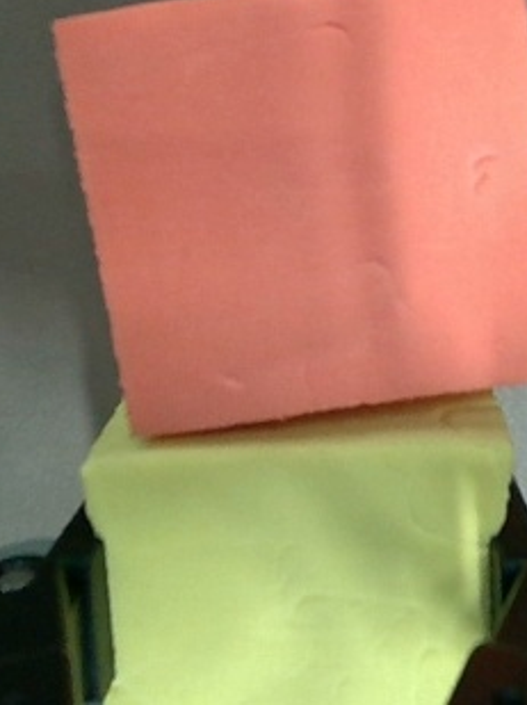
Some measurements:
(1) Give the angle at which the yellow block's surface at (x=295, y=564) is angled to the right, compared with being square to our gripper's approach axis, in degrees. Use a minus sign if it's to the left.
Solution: 0
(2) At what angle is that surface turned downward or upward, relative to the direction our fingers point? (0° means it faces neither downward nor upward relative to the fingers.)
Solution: Downward by 4 degrees.
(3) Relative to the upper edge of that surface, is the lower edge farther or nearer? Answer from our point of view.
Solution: Farther.
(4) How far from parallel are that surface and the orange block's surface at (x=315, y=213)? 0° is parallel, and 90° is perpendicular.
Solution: 7 degrees.
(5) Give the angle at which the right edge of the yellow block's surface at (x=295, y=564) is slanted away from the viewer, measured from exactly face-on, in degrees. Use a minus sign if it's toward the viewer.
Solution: -4
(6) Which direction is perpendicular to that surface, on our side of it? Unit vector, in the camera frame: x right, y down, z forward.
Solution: (-0.10, 0.38, -0.92)
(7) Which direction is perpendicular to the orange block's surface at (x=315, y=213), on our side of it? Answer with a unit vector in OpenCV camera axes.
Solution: (-0.16, 0.28, -0.95)
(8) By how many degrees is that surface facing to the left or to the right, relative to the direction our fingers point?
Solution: To the left by 3 degrees.
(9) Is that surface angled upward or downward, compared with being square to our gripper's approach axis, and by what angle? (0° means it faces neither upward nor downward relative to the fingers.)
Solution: Upward by 3 degrees.
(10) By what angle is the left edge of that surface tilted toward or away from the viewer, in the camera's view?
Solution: Away from the viewer by 6 degrees.
